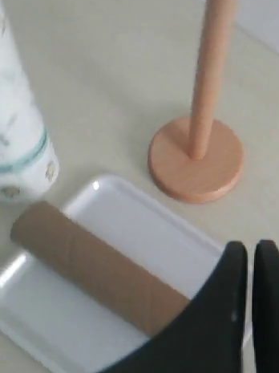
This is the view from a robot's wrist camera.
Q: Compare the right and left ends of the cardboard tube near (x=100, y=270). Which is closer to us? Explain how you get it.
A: Ends: right (x=174, y=323); left (x=22, y=214)
Axis, left to right (right, down, forward): x=0.77, y=0.55, z=-0.31
Result: The right end
